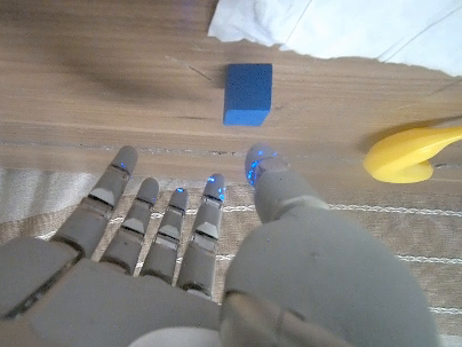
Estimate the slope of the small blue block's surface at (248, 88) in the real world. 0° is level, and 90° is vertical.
85°
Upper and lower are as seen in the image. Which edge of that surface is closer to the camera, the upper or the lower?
lower
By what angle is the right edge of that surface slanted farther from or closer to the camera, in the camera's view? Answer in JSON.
{"direction": "farther", "degrees": 4}
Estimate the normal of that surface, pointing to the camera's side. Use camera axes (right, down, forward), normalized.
(0.02, -0.25, -0.97)
